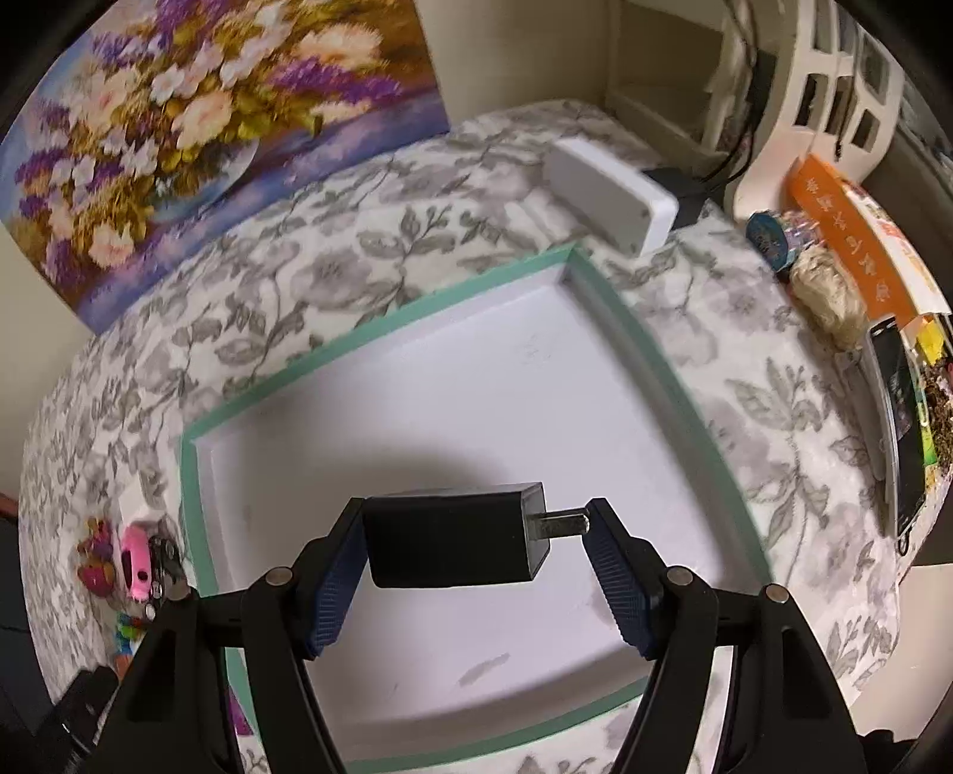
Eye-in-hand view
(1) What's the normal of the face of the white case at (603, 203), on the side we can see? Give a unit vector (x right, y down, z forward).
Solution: [-0.87, 0.45, -0.21]
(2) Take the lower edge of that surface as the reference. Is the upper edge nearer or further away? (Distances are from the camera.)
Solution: Nearer
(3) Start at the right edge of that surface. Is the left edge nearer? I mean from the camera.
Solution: No
